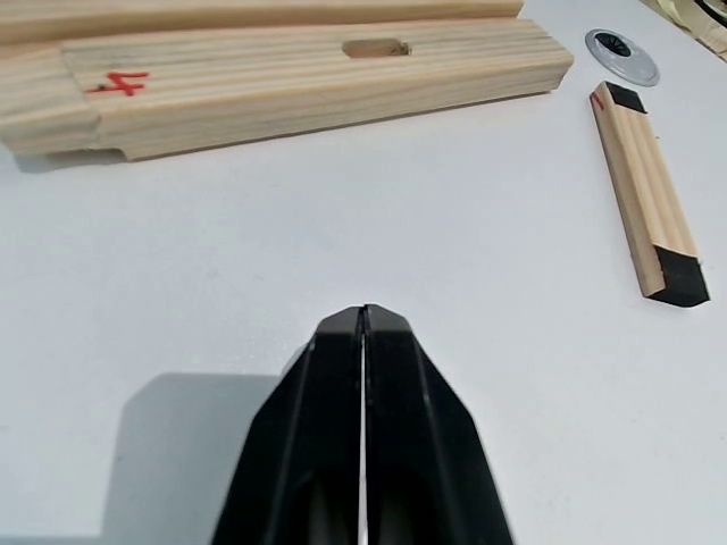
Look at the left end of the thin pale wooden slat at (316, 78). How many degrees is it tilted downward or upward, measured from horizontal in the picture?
7 deg down
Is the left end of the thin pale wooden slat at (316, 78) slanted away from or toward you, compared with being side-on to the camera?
toward
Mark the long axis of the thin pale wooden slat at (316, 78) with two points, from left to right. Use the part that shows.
(45, 114) and (573, 50)
